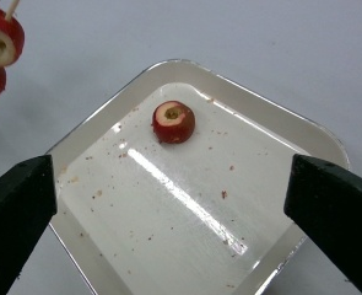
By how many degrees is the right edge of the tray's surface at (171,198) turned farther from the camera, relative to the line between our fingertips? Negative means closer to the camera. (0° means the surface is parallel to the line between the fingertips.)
-15
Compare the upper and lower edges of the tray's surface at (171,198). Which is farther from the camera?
Upper.
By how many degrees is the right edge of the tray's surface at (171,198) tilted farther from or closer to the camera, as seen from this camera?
Closer by 10 degrees.
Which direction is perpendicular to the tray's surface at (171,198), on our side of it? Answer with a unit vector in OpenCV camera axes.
[-0.13, -0.52, -0.84]
